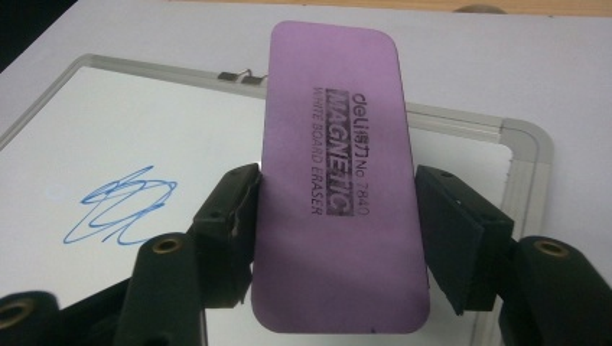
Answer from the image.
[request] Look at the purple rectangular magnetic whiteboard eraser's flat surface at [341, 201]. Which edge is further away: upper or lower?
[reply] Upper.
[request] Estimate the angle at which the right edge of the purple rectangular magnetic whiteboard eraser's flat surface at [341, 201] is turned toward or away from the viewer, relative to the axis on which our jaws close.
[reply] 2° away.
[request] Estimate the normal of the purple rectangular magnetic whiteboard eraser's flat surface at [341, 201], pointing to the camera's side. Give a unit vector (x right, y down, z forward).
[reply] [0.04, -0.35, -0.94]
